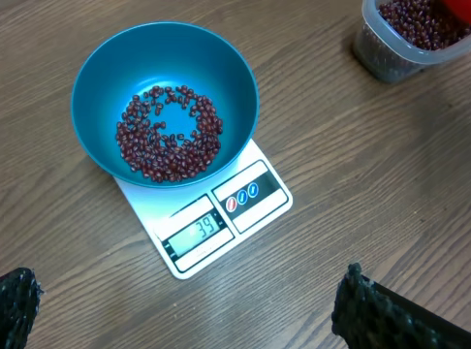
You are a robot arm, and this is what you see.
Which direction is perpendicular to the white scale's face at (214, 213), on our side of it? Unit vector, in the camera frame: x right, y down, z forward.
[0.20, -0.22, -0.95]

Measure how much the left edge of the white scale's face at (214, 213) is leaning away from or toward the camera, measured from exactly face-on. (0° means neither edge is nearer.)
toward by 8°

